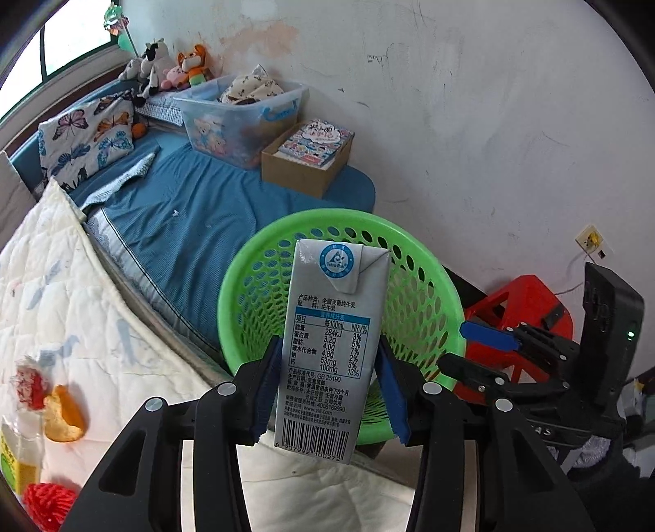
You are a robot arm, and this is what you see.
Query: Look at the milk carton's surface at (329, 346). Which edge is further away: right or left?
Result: the left edge
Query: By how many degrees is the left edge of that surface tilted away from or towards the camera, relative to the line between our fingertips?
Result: away from the camera by 9 deg
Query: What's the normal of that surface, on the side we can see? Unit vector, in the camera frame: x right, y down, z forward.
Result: [-0.14, -0.05, -0.99]
